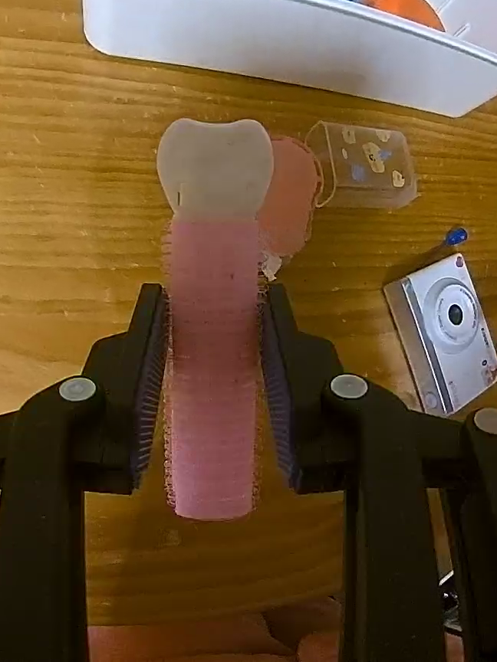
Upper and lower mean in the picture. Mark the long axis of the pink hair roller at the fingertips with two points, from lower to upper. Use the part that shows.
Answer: [210, 521] and [216, 119]
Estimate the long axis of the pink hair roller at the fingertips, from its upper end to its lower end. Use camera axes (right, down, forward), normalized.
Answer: x=-0.02, y=0.96, z=0.30
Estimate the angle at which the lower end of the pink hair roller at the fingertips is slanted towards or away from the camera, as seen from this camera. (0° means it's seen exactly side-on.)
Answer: 20° away
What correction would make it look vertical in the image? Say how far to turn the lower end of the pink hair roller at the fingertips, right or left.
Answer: turn it 1° right
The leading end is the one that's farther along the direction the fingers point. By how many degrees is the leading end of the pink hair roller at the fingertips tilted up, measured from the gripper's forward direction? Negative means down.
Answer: 73
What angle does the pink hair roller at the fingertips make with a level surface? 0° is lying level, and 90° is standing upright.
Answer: 23°
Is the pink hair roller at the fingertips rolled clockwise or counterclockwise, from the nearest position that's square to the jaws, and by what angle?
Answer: 0°
